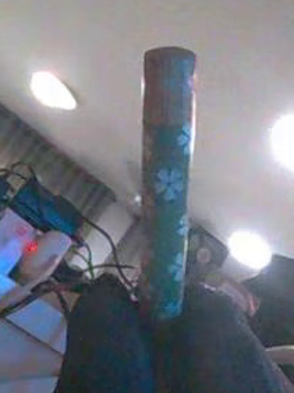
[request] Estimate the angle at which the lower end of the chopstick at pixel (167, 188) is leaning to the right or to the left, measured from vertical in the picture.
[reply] left by 1 deg
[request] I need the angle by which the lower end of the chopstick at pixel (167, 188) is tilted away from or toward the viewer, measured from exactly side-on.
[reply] away by 2 deg
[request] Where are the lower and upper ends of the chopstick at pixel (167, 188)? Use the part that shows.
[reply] (165, 321) and (169, 47)
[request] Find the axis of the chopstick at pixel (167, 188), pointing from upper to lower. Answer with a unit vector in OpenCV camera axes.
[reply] x=-0.01, y=1.00, z=0.05
